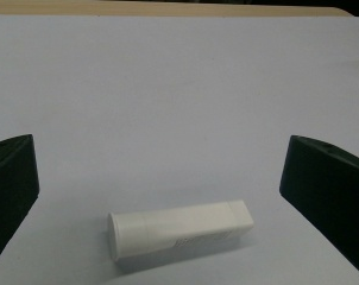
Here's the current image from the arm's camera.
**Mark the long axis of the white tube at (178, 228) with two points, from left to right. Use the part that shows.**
(108, 239) and (251, 216)

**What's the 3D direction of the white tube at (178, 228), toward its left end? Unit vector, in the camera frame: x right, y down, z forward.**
[-0.90, 0.04, -0.44]

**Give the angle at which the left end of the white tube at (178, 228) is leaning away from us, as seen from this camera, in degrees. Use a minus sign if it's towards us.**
-26

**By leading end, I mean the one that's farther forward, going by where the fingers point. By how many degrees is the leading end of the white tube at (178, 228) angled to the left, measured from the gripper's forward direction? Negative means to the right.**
-72

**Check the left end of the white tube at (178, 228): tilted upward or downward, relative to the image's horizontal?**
Down

